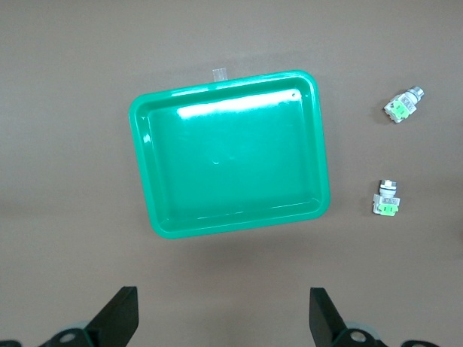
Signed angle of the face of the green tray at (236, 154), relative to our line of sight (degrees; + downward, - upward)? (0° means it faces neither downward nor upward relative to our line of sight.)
5
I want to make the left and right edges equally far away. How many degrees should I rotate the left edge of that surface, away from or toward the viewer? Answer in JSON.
{"turn": "toward", "degrees": 2}
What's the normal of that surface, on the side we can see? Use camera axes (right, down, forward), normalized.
(-0.05, 0.15, -0.99)
